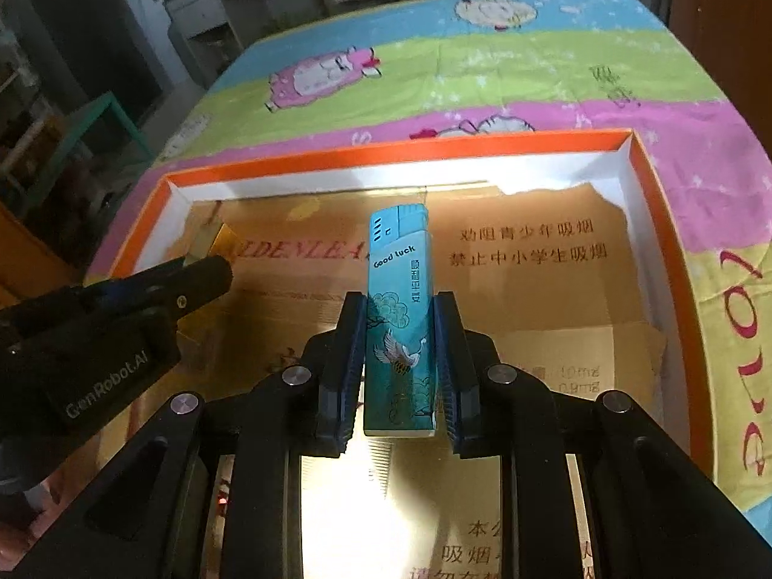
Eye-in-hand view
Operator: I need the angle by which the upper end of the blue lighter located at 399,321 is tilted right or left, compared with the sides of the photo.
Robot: 0 degrees
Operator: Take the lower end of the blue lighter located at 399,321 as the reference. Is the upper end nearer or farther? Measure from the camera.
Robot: Farther
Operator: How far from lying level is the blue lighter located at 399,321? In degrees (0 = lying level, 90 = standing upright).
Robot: 4 degrees
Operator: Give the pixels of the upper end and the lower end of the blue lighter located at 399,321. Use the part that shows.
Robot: 398,204 and 400,437
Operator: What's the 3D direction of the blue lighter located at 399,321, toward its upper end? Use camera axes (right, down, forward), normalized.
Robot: x=0.01, y=-0.91, z=0.41
